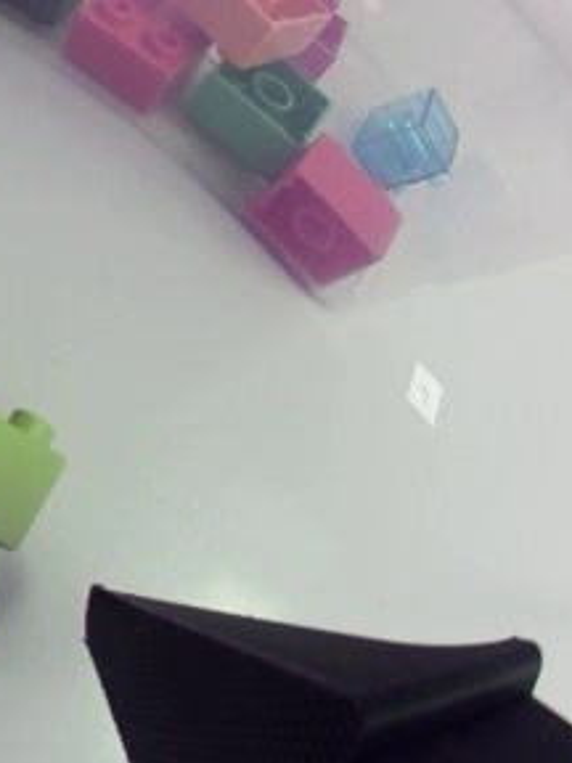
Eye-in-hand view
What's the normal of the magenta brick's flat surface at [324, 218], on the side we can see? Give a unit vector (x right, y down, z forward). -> x=-0.49, y=0.73, z=-0.49
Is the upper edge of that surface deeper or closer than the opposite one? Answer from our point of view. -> Closer.
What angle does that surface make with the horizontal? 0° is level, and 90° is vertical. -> 87 degrees.
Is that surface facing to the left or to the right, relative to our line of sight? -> To the left.
